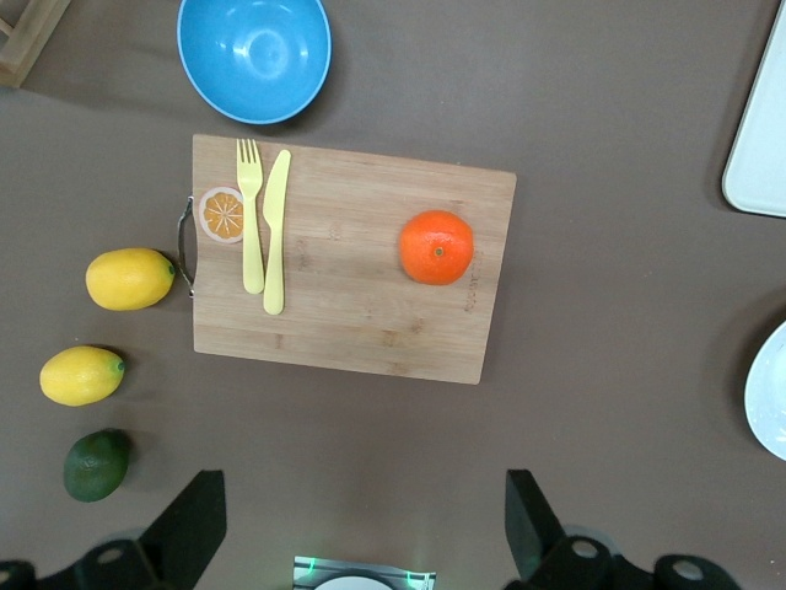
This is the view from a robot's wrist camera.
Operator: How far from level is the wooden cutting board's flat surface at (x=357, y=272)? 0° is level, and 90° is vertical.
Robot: 0°
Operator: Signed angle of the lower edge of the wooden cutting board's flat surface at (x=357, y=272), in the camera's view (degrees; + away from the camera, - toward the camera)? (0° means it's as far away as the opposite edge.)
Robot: 13
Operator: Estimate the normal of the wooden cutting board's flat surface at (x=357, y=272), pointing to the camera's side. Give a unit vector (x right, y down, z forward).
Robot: (-0.01, 0.27, -0.96)
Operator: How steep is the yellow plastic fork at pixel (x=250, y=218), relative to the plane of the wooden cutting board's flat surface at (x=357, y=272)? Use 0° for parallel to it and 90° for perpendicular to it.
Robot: 0°
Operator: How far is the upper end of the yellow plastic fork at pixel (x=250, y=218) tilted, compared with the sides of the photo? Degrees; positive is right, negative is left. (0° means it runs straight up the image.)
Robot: -2
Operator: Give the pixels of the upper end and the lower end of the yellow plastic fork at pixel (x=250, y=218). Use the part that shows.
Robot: (x=248, y=139) and (x=253, y=293)
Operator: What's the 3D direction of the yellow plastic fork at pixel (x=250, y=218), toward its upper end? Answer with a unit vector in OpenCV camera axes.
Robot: (0.05, -0.96, -0.28)
